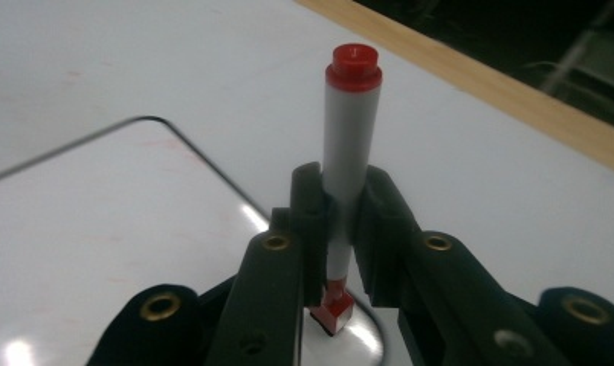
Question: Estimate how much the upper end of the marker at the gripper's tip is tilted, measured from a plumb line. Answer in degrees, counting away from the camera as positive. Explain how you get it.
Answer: Ends: upper x=353, y=44; lower x=333, y=333
Axis, lower to upper (right, down, forward): x=-0.01, y=-0.79, z=-0.61
Up: x=0.10, y=-0.64, z=-0.76
Result: 10

